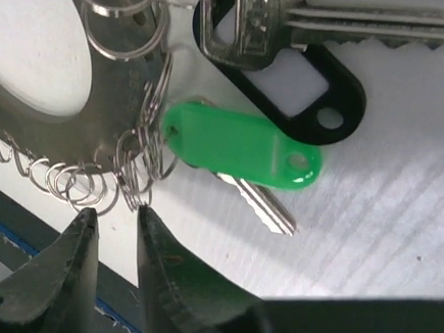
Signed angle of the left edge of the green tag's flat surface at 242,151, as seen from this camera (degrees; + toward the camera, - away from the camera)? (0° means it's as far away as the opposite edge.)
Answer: -24
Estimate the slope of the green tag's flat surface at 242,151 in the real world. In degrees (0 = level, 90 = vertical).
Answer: 11°.
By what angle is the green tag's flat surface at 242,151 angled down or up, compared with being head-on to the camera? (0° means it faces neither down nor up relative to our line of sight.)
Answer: 28° down.
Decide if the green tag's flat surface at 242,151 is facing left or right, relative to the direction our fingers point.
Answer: Left.
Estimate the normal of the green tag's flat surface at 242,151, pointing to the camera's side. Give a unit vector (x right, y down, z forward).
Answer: (-0.40, 0.47, -0.79)
